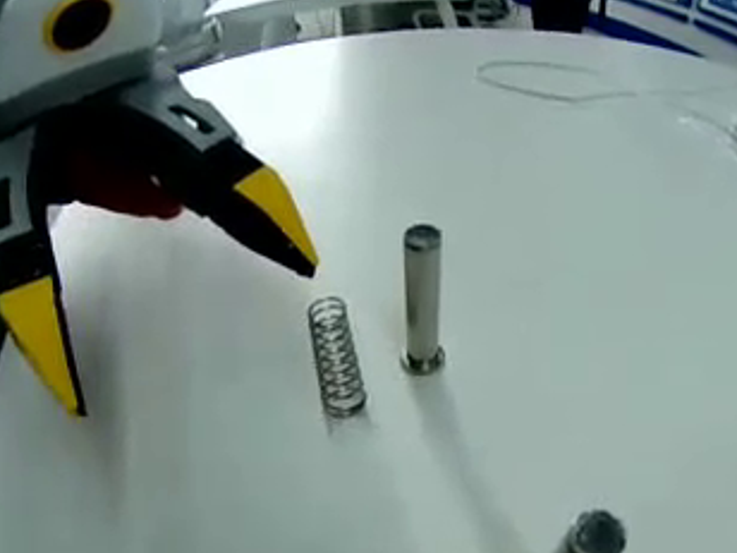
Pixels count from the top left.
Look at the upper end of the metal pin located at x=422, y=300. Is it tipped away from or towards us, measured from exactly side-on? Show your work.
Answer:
Ends: upper x=422, y=226; lower x=423, y=374
Axis, lower to upper (right, down, forward): [-0.09, -0.78, -0.62]
Result: Towards
